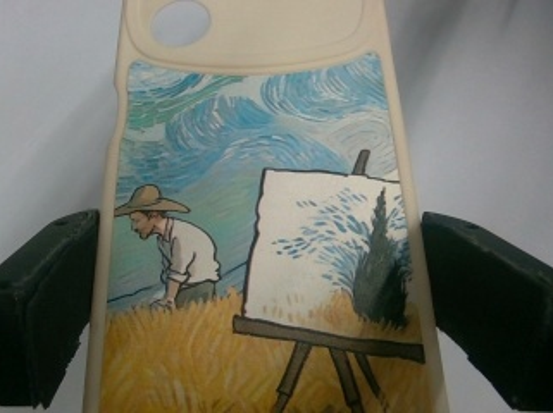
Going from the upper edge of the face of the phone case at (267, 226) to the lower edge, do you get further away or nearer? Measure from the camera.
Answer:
Nearer.
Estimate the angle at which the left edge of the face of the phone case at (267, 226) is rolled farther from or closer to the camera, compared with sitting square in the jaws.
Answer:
1 degree closer to the camera.
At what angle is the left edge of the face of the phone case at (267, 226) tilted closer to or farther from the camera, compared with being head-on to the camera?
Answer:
7 degrees closer to the camera.
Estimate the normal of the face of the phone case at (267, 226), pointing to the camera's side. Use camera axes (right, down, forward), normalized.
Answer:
x=0.14, y=-0.32, z=-0.94
